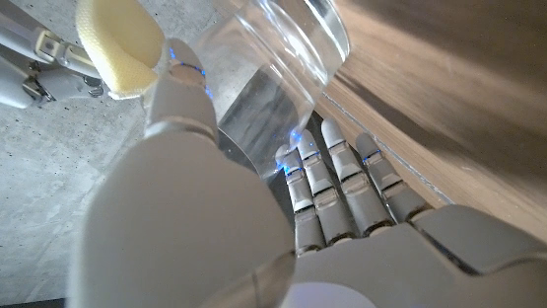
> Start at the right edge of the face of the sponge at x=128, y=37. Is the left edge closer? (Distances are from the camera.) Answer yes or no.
Yes
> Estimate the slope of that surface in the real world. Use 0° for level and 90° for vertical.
48 degrees
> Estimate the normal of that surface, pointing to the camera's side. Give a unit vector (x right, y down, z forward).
[0.87, -0.01, -0.50]
